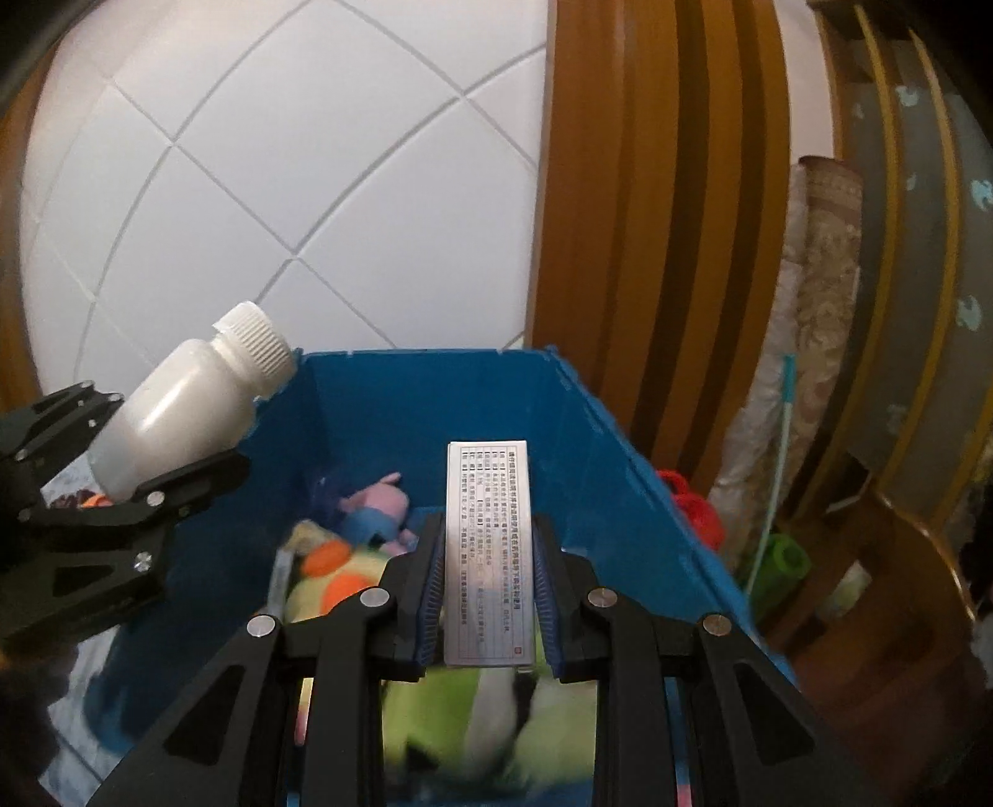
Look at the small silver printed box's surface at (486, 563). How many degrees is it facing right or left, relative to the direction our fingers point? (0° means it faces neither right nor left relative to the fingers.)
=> left by 4°
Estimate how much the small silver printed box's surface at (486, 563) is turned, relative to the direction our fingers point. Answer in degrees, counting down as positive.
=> -43
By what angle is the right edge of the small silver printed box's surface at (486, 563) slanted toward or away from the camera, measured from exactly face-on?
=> toward by 3°
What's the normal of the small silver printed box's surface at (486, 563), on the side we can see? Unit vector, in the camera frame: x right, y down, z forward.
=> (-0.03, -0.52, -0.86)
